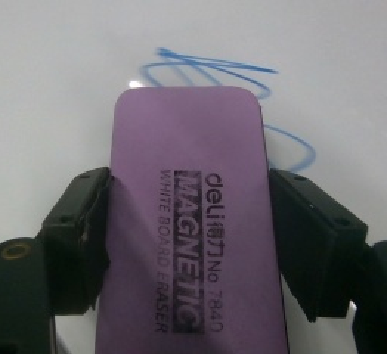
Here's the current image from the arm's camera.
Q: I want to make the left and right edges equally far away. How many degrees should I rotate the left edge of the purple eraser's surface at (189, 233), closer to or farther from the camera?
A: Turn it 2° farther from the camera
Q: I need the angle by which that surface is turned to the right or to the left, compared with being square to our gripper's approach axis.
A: 5° to the left
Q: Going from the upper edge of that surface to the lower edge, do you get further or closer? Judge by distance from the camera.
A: Closer
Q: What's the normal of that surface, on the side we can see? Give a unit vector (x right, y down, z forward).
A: [0.05, -0.31, -0.95]
